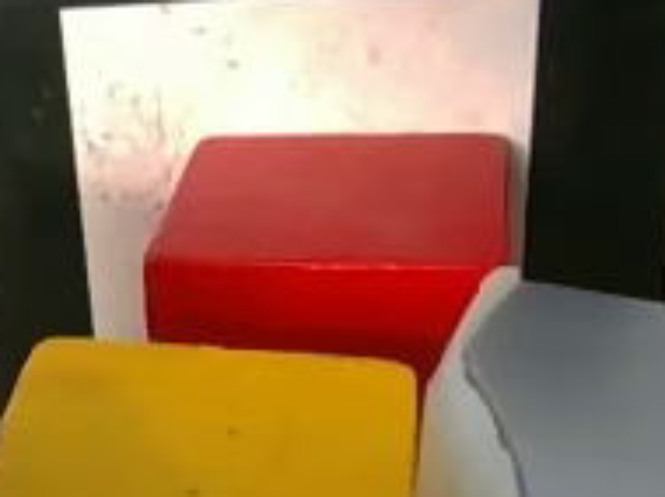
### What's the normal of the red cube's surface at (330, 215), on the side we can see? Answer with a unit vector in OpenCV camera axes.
x=-0.02, y=-0.89, z=-0.45

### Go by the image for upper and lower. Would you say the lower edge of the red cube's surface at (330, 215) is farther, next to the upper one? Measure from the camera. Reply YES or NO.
NO

